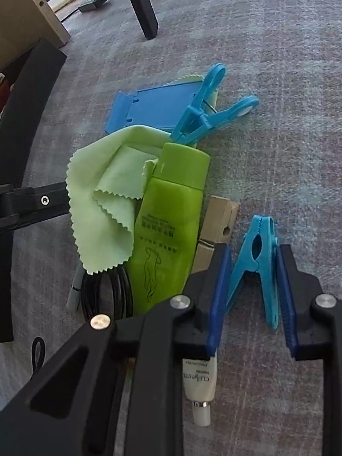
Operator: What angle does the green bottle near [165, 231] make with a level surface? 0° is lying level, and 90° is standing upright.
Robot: 9°.
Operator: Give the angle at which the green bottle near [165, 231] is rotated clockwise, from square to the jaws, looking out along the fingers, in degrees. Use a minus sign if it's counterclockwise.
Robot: 16
